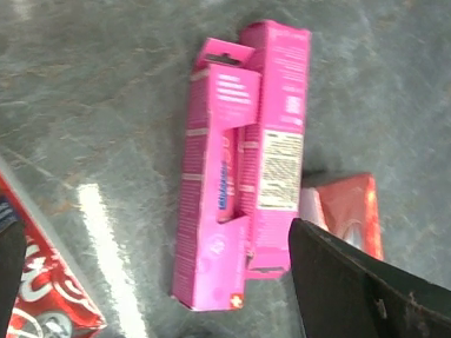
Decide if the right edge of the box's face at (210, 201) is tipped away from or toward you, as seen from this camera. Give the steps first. Normal (right, down, forward): [0.53, 0.01, -0.85]
Result: Away.
